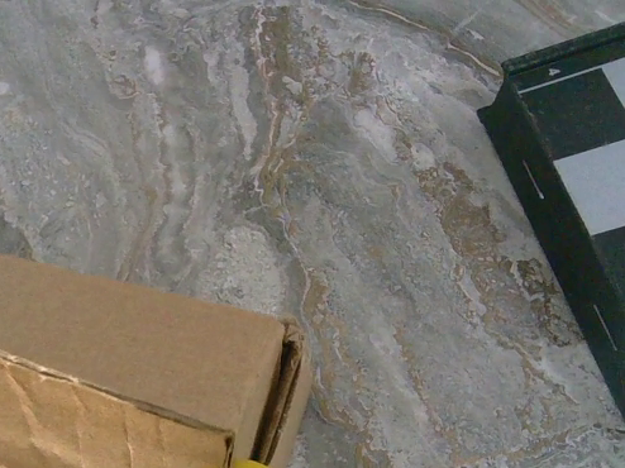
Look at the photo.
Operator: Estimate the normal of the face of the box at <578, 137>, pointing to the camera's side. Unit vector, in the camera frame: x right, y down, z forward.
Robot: x=-0.01, y=-0.37, z=-0.93
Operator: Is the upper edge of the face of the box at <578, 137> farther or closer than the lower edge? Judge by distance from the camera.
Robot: farther
